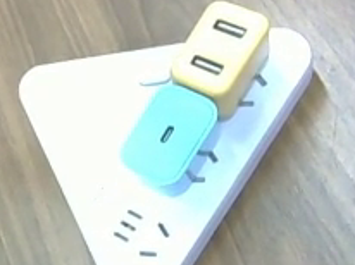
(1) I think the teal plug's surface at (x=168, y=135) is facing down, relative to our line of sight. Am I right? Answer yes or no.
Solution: no
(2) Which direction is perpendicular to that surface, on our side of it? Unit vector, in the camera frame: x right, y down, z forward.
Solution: [-0.08, -0.21, -0.97]
